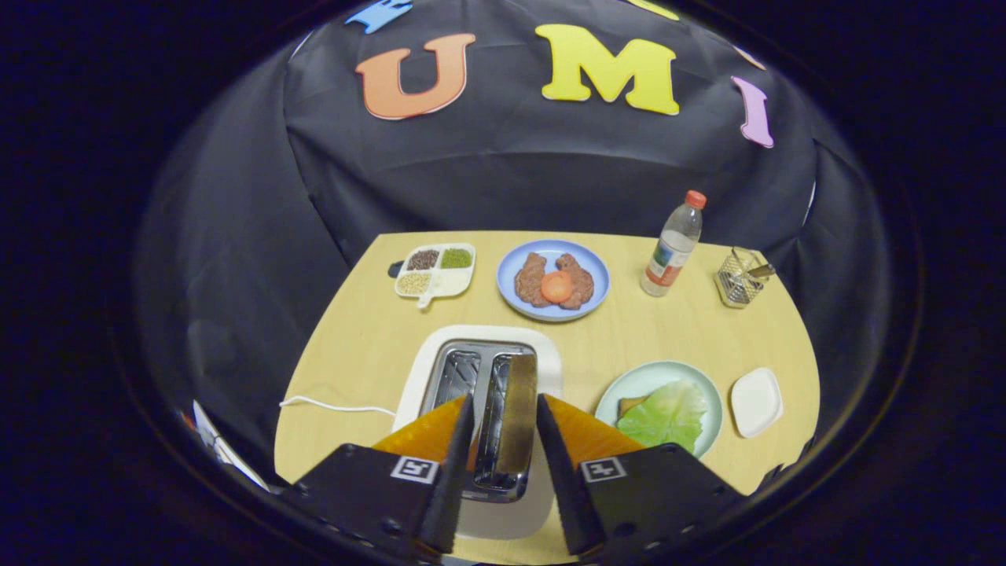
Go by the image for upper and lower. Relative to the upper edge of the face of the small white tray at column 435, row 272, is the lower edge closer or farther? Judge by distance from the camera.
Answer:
Closer.
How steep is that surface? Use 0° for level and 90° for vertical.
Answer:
4 degrees.
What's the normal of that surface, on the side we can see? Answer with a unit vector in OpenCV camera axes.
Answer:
x=-0.02, y=-0.67, z=-0.74
